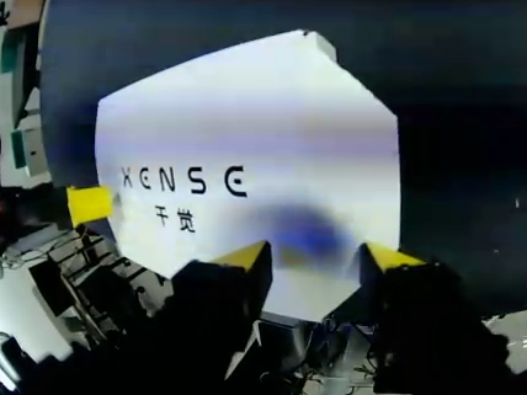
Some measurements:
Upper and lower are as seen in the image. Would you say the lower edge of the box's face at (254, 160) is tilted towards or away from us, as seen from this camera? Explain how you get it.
Normal (right, down, forward): [-0.46, 0.30, -0.84]
Result: away

